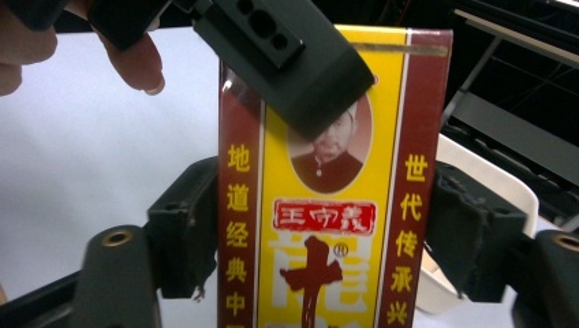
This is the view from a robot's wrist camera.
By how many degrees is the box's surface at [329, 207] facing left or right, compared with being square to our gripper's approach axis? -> 0°
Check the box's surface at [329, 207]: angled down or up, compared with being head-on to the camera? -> Down
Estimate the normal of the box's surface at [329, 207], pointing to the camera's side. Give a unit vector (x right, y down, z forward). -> x=0.00, y=0.10, z=-1.00
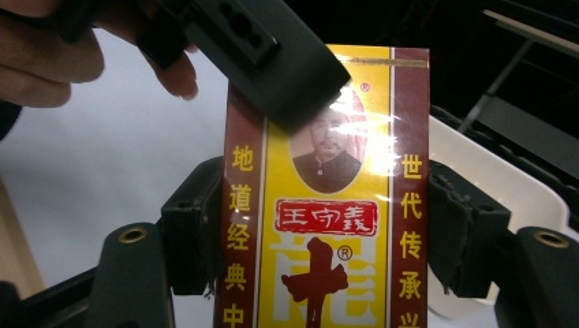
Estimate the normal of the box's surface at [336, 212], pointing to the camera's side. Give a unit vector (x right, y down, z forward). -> x=0.01, y=-0.09, z=-1.00
